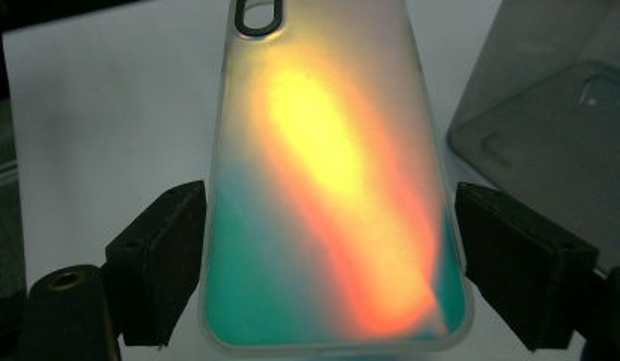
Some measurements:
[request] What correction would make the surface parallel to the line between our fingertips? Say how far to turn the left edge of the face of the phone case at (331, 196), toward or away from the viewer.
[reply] turn it 1° toward the viewer
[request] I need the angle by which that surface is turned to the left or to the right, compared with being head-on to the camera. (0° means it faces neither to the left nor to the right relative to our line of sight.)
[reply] 5° right
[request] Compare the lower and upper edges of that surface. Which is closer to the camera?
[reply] lower
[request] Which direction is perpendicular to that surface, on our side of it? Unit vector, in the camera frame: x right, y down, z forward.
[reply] x=0.02, y=-0.34, z=-0.94
